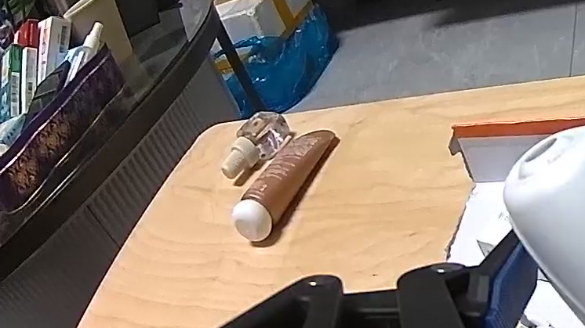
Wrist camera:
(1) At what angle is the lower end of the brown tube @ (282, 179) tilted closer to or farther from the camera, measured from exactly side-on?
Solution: 40 degrees closer to the camera
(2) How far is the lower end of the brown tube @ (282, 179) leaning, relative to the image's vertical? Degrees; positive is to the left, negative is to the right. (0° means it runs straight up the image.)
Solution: 38
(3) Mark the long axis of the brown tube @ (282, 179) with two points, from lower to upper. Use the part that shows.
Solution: (241, 234) and (326, 126)
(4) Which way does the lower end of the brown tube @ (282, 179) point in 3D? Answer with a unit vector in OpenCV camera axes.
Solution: (-0.50, 0.57, -0.65)
